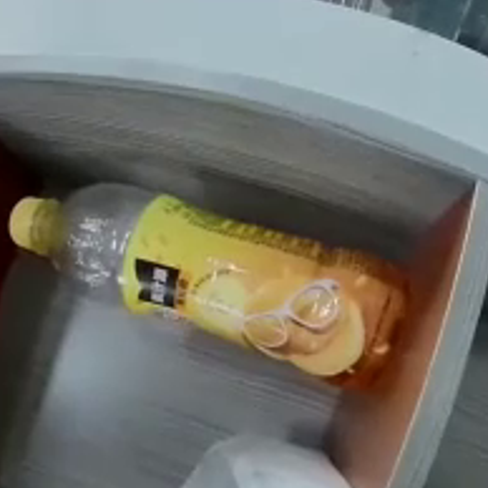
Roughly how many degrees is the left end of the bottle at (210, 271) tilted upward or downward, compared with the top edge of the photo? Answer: upward by 18°
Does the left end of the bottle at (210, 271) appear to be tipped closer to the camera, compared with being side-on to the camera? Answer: no
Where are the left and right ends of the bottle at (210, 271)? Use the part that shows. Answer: (12, 211) and (395, 339)
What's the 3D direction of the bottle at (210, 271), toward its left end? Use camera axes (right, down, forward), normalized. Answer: x=-0.93, y=-0.30, z=0.23
